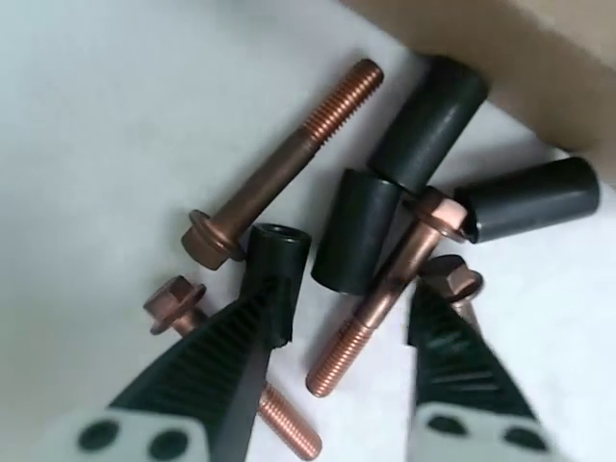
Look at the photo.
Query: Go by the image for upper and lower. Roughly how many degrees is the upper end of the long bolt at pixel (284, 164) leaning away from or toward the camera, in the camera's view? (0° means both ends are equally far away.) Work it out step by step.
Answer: Ends: upper (378, 65); lower (194, 260)
Axis, lower to upper (right, down, forward): x=0.69, y=-0.71, z=-0.12
Result: Toward the camera by 3 degrees
